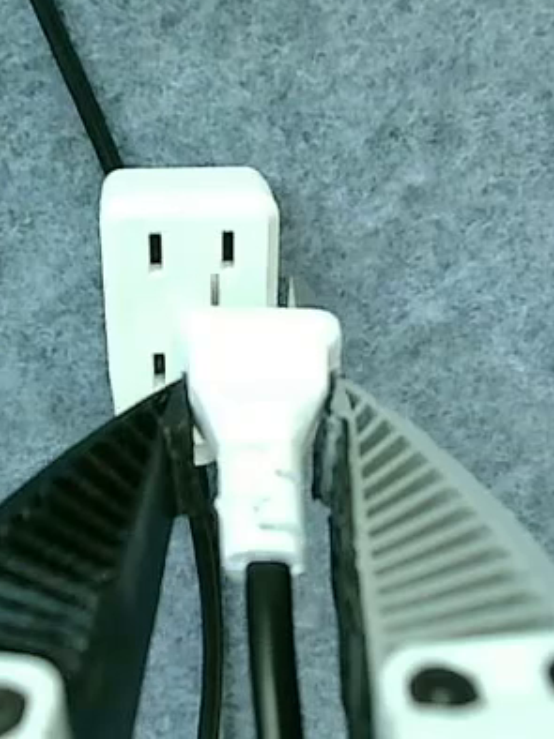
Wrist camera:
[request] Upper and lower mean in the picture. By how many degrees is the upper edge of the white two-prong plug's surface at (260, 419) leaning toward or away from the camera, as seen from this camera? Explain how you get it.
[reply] Normal (right, down, forward): x=0.01, y=-0.46, z=-0.89
Result: 24° away
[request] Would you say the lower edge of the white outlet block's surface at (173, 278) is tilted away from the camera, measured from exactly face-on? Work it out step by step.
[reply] Normal (right, down, forward): x=0.01, y=0.47, z=-0.88
Result: yes
